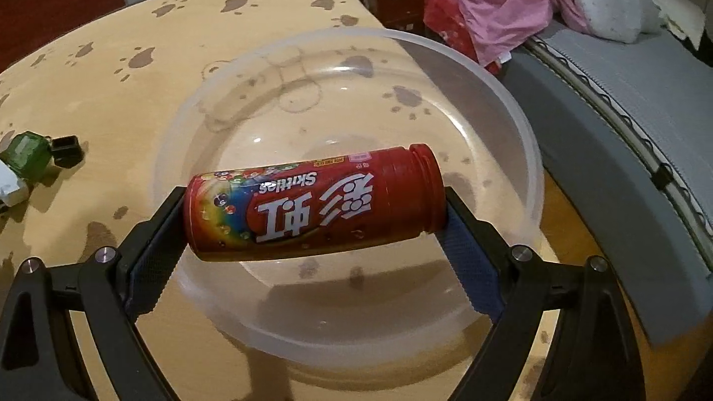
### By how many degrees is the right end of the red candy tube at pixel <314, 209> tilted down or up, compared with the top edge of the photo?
8° up

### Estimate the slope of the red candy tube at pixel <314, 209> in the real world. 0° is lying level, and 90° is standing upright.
2°

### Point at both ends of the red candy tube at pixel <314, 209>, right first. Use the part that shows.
<443, 185> and <184, 220>

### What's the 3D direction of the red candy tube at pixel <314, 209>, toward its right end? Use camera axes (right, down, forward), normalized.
(0.98, -0.16, 0.12)

